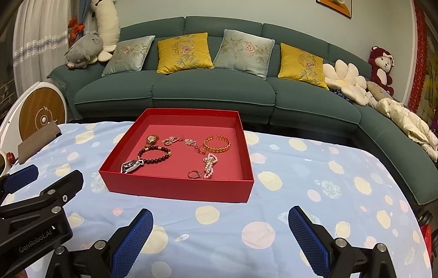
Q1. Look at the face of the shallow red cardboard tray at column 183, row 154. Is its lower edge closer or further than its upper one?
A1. Closer

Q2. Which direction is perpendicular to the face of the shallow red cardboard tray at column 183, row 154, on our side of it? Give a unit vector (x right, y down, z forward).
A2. x=0.07, y=-0.83, z=-0.55

